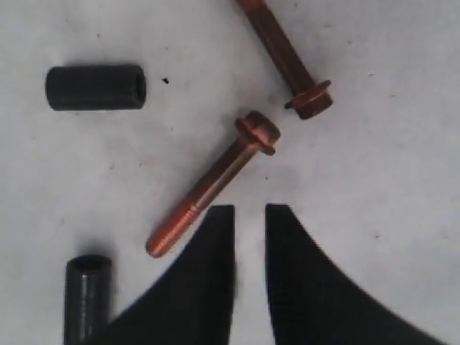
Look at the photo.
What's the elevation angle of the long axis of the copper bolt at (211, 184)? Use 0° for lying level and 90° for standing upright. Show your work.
Ends: lower (149, 253); upper (269, 120)
Axis, upper to lower (right, down, forward): [-0.65, 0.71, 0.26]
Up: [0.01, 0.21, -0.98]
Result: 6°

